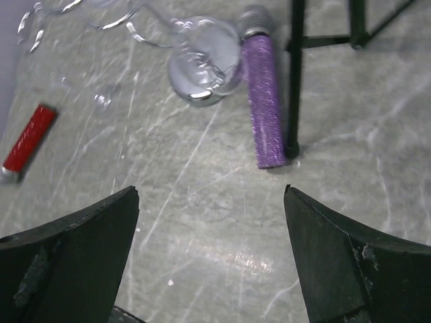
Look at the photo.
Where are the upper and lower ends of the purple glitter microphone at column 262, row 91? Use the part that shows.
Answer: column 252, row 5 and column 272, row 167
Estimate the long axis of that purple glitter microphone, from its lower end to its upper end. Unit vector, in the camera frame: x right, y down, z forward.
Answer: [-0.07, -0.98, 0.20]
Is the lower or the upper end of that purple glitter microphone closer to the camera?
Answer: The lower end
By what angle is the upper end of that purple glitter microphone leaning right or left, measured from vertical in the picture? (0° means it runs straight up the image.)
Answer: 7 deg left
